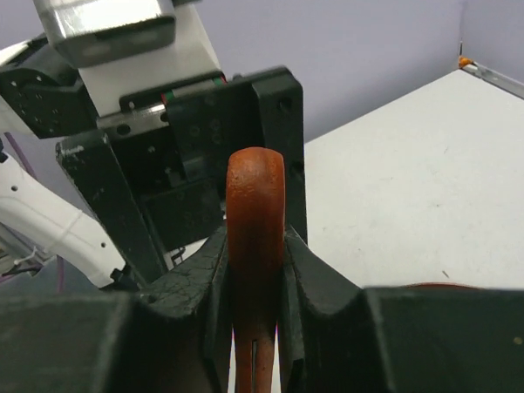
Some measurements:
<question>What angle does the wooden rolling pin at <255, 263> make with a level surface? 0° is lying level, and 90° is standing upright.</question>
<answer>65 deg</answer>
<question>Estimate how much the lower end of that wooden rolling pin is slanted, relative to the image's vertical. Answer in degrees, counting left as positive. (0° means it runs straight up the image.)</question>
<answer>0</answer>
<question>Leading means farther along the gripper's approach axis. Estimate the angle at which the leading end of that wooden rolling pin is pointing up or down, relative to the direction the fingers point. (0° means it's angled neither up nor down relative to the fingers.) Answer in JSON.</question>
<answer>{"direction": "up", "degrees": 63}</answer>
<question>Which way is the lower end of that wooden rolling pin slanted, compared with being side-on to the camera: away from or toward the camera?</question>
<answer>Away</answer>
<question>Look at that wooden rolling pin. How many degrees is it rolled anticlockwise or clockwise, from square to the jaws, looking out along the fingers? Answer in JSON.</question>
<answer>{"direction": "none", "degrees": 0}</answer>
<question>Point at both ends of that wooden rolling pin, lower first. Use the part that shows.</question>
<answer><255, 392> and <255, 147></answer>
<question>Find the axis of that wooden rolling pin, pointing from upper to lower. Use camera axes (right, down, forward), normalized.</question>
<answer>[0.00, 0.91, 0.42]</answer>
